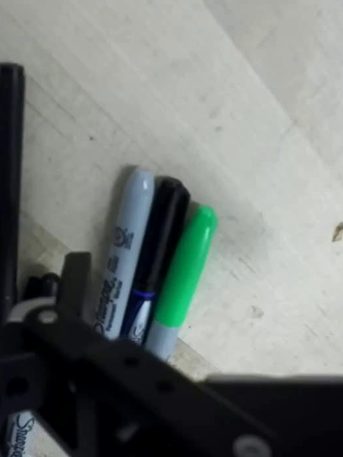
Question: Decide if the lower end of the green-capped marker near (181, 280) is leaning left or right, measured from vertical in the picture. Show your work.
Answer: Ends: lower (154, 356); upper (208, 206)
Result: Left.

